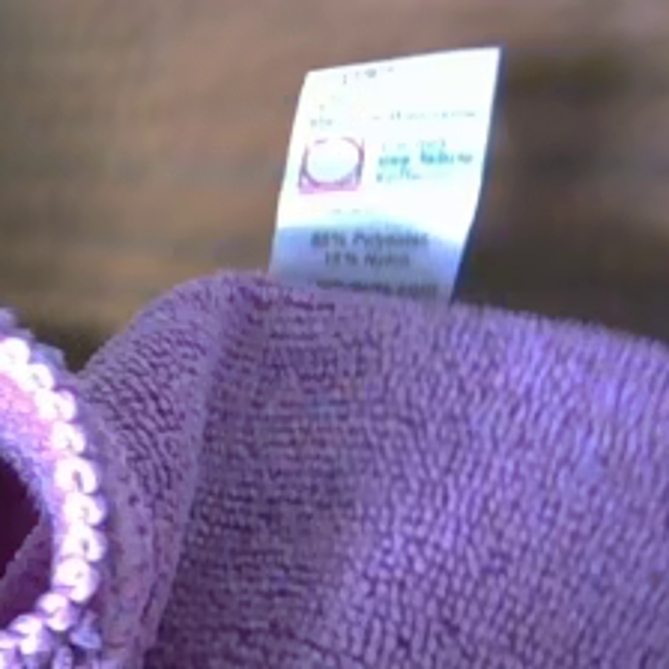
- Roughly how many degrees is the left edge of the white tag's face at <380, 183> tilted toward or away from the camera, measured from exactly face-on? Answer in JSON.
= {"direction": "away", "degrees": 8}
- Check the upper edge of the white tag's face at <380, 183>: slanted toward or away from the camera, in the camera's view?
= Away
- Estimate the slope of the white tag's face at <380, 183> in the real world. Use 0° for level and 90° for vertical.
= 2°
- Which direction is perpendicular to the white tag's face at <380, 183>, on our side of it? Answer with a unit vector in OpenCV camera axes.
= (-0.13, -0.36, -0.92)
